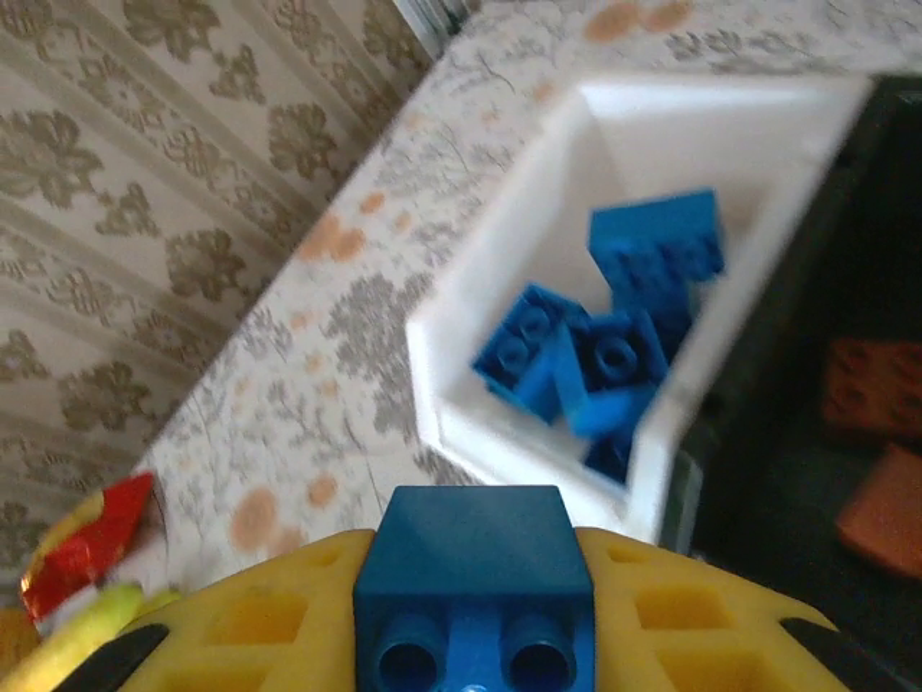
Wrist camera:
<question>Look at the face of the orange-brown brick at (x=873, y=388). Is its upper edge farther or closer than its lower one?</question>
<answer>farther</answer>
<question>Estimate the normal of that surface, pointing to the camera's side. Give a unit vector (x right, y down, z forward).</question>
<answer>(-0.51, -0.44, -0.74)</answer>
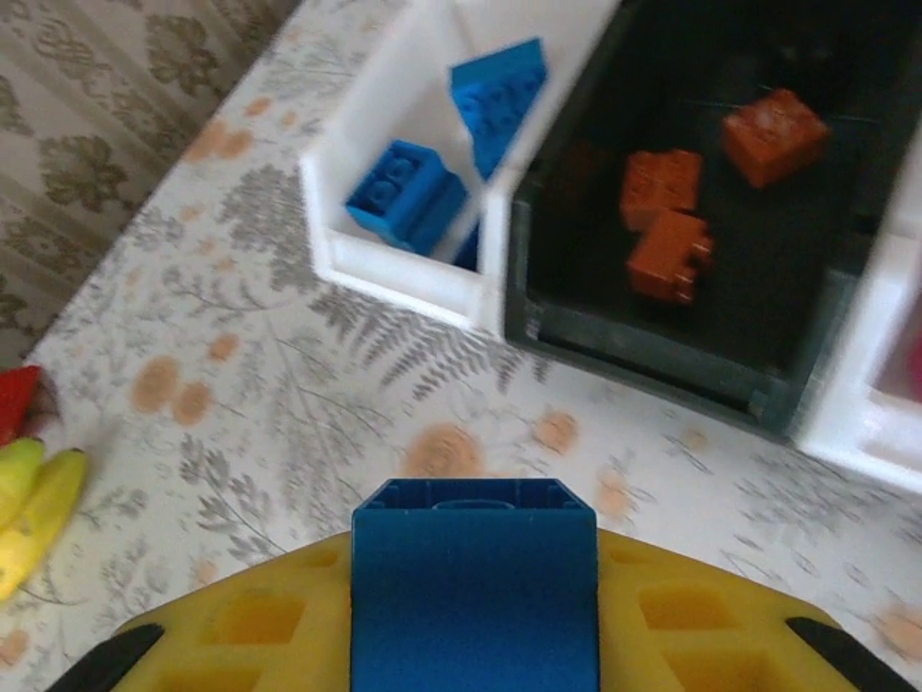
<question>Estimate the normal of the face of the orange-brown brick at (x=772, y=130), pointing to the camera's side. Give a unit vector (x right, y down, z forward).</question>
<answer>(-0.44, -0.24, -0.87)</answer>
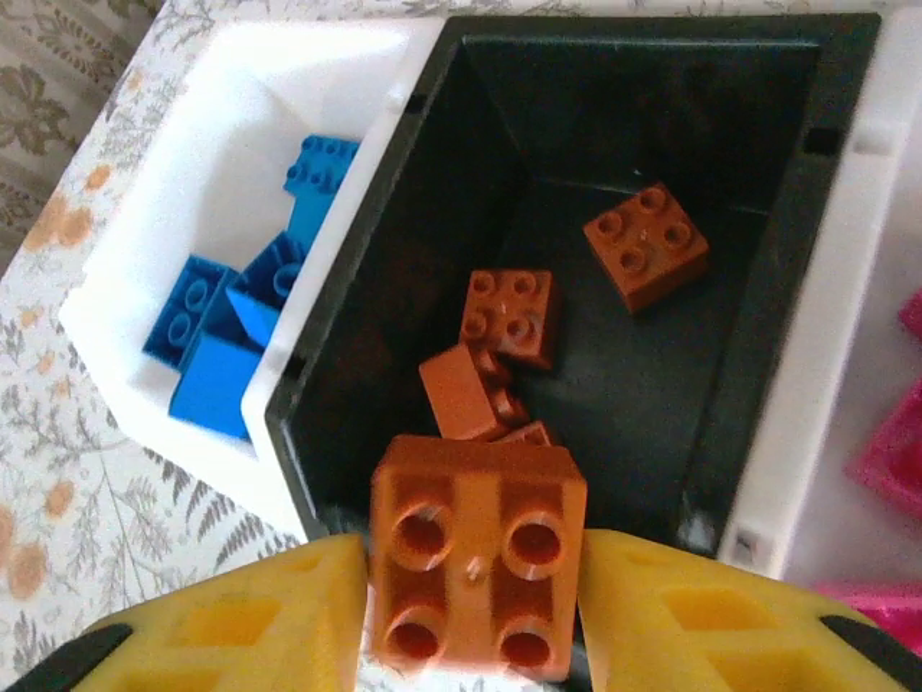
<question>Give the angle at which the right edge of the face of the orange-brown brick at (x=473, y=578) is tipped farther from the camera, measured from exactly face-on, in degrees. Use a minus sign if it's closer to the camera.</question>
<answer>-5</answer>
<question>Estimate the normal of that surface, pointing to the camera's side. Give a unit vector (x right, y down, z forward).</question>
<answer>(-0.10, 0.09, -0.99)</answer>
